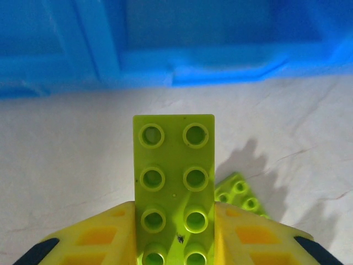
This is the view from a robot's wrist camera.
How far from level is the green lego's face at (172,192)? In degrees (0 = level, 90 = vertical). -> 8°.
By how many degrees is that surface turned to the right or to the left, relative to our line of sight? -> Left by 3°.
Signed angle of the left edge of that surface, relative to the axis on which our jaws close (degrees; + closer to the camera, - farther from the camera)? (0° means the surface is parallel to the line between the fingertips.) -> -2
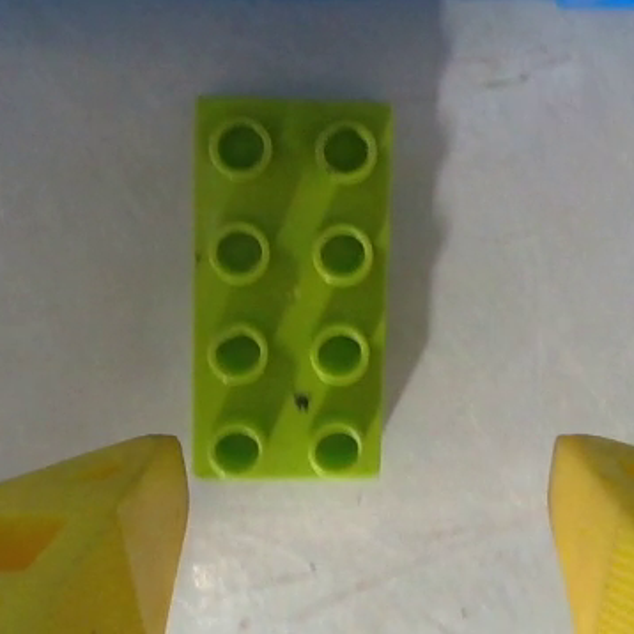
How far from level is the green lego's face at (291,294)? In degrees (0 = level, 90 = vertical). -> 1°.
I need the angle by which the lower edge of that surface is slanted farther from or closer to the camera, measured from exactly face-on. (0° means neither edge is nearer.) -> Farther by 13°.
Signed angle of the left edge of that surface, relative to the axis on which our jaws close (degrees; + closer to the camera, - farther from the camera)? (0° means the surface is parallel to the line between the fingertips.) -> 5
